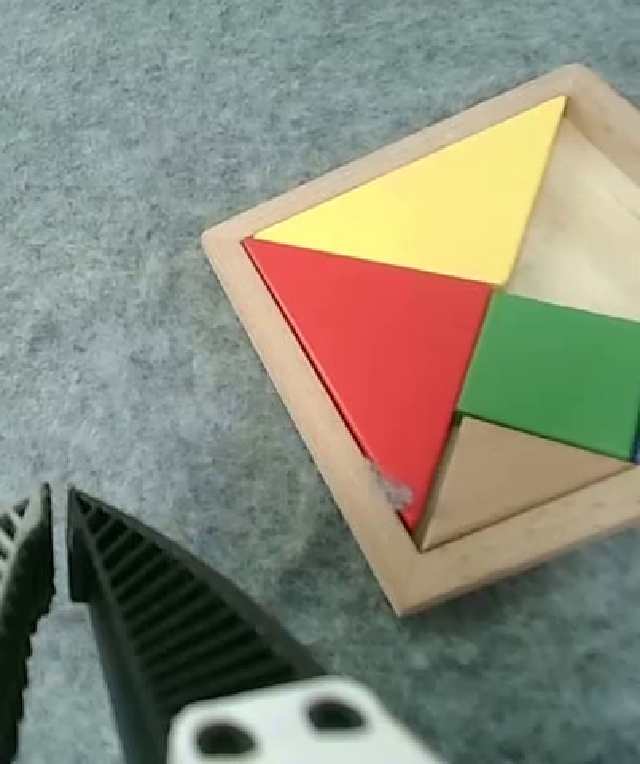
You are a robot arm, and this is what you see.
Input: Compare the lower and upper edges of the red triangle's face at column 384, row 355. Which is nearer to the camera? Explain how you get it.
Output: Normal (right, down, forward): x=-0.06, y=-0.47, z=-0.88
Result: Lower.
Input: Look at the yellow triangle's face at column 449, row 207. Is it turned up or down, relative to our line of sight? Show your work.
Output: Normal (right, down, forward): x=-0.06, y=-0.48, z=-0.88
Result: Up.
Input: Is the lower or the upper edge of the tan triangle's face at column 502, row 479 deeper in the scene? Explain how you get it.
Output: Normal (right, down, forward): x=-0.05, y=-0.45, z=-0.89
Result: Upper.
